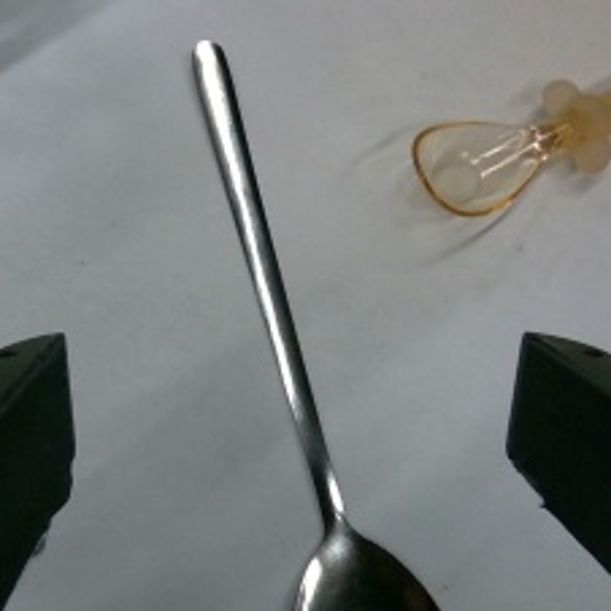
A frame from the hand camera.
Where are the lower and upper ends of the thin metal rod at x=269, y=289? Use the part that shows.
x=335, y=526 and x=201, y=42
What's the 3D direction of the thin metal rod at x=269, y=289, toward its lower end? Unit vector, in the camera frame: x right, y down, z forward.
(0.27, 0.95, -0.18)
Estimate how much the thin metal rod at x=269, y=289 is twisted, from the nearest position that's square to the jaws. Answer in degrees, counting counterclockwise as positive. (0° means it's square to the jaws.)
16
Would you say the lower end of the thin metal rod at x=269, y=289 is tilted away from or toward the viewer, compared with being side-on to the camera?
Toward
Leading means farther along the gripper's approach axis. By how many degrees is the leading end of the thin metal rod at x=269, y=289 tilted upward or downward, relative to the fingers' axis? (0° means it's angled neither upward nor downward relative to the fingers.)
62 deg up
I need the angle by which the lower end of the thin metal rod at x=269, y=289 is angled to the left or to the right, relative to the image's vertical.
15 deg right
